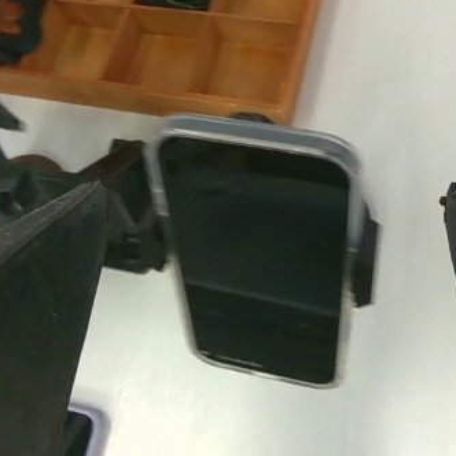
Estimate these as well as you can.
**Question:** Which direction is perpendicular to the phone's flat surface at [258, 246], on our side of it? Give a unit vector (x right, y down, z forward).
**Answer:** x=-0.29, y=0.70, z=-0.65

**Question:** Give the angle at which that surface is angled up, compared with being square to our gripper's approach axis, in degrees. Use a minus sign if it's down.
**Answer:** 14

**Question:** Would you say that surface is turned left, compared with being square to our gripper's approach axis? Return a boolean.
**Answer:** true

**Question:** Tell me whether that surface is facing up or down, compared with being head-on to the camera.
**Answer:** down

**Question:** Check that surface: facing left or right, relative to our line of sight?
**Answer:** left

